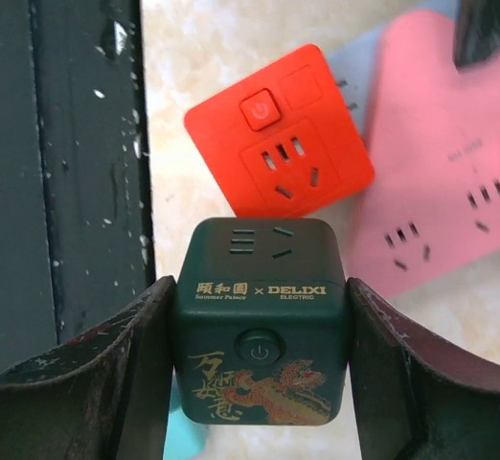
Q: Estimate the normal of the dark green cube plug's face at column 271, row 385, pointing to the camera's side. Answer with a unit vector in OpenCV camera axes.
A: x=-0.06, y=0.46, z=-0.89
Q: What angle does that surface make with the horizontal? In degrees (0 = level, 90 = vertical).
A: 23 degrees
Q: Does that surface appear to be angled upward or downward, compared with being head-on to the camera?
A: Down
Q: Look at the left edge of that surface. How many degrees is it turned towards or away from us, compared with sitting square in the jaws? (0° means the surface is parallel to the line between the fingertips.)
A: 0 degrees
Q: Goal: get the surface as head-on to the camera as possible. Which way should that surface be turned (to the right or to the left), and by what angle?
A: Turn it right by 1 degree
